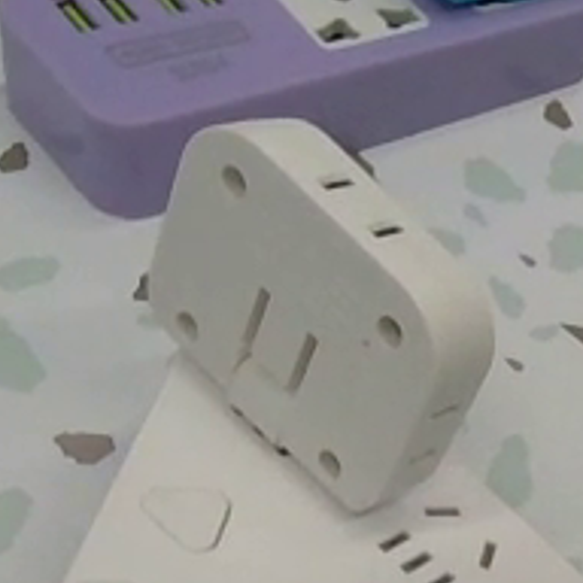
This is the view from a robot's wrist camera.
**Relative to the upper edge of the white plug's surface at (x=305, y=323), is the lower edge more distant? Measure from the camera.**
Yes.

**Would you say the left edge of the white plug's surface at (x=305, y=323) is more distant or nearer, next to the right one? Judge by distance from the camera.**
More distant.

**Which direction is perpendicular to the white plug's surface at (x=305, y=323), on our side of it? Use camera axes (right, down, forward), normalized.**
(-0.74, 0.25, -0.62)

